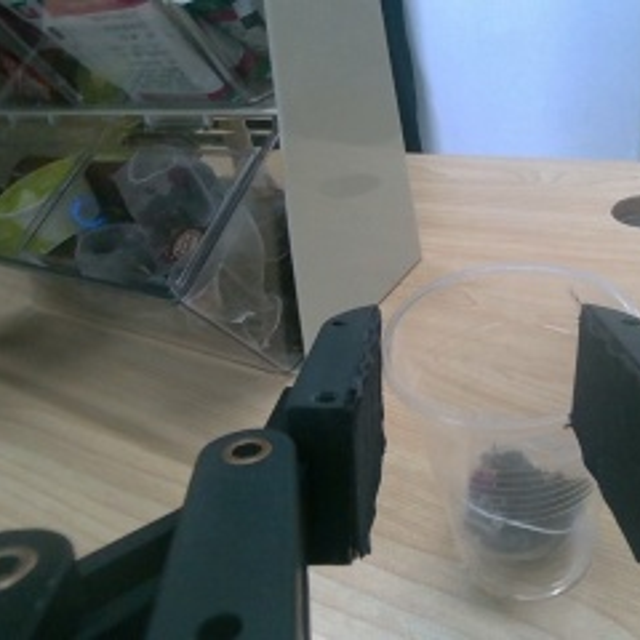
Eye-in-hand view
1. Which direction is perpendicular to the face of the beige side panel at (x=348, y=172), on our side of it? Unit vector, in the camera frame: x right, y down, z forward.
(0.78, 0.17, -0.60)
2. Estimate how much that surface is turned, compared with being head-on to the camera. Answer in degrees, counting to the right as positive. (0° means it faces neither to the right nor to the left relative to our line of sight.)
54
